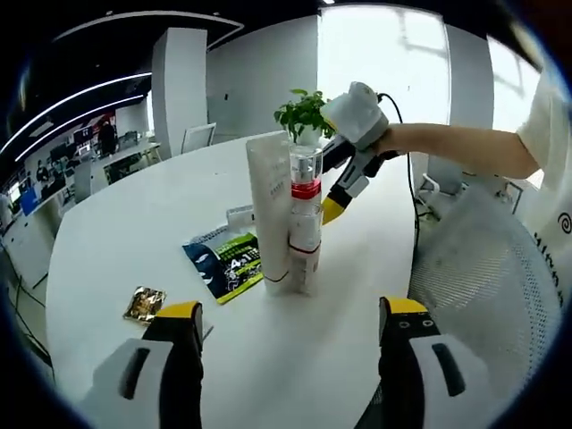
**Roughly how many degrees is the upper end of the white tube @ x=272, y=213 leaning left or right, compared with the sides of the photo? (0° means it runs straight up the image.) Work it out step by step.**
Ends: upper x=271, y=133; lower x=276, y=293
Result: 2° left

